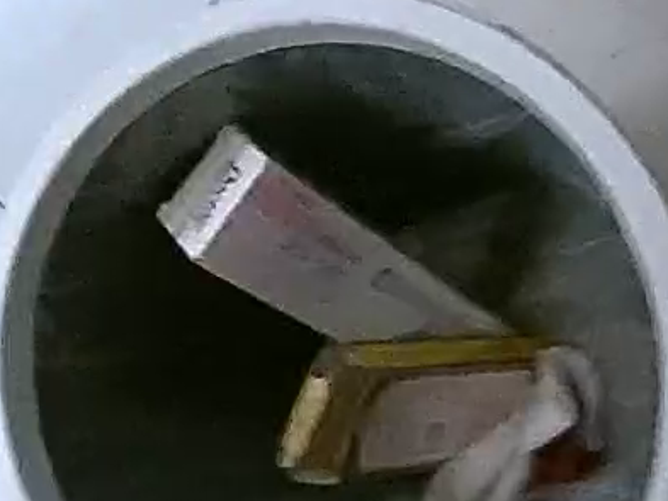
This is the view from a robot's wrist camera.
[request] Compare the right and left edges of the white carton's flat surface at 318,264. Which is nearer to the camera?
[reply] The left edge.
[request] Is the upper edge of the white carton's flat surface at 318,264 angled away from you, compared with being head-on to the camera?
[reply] No.
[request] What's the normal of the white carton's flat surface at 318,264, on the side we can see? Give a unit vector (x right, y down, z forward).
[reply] (0.31, 0.57, -0.76)
